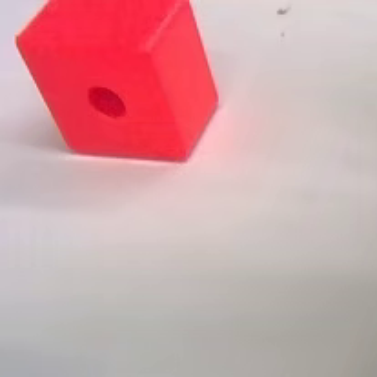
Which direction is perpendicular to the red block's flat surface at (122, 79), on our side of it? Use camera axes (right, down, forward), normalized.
x=-0.34, y=0.62, z=-0.71
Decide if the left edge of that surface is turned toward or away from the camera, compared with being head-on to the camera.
away from the camera
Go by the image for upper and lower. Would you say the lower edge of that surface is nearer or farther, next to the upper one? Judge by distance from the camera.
farther
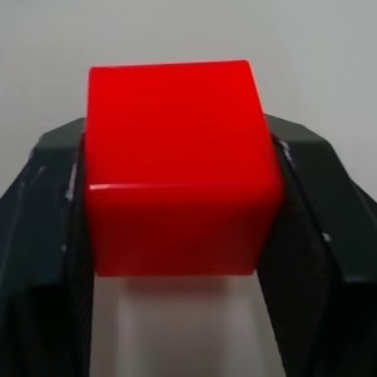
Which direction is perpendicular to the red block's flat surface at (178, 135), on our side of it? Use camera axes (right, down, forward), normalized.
x=0.04, y=-0.48, z=-0.88
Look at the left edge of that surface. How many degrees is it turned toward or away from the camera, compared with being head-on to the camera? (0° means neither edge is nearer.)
2° toward the camera
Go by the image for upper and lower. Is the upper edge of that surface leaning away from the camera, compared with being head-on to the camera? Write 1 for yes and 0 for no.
1
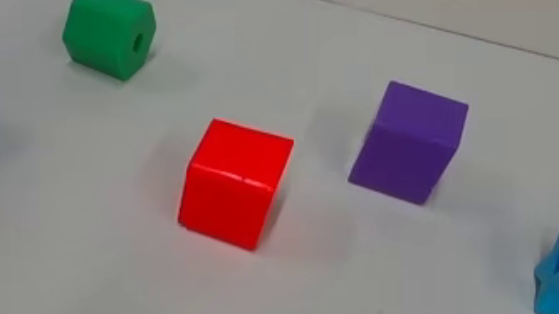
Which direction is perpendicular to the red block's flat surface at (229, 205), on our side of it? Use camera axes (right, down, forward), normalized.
x=-0.22, y=0.53, z=-0.82
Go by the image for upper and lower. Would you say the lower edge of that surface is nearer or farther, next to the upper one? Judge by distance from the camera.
farther
